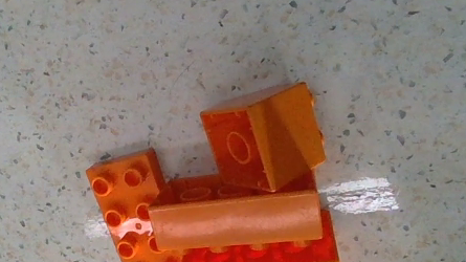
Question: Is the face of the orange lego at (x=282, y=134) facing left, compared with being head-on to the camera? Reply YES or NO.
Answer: NO

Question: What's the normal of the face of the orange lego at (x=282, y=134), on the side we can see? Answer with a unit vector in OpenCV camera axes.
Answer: (0.57, -0.02, -0.82)

